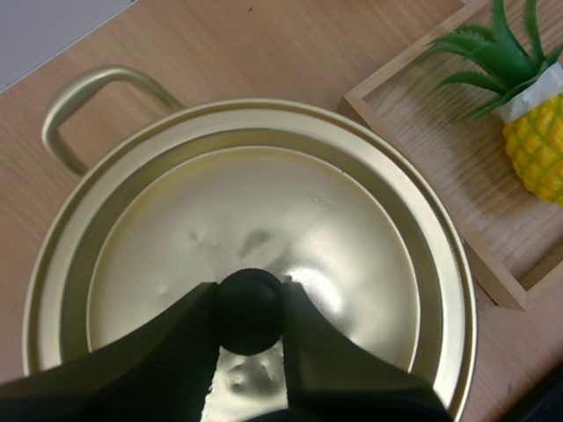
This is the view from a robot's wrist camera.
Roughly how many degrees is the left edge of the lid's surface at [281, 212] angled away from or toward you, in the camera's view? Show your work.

Normal (right, down, forward): x=-0.04, y=-0.13, z=-0.99
Result: Away by 2 deg

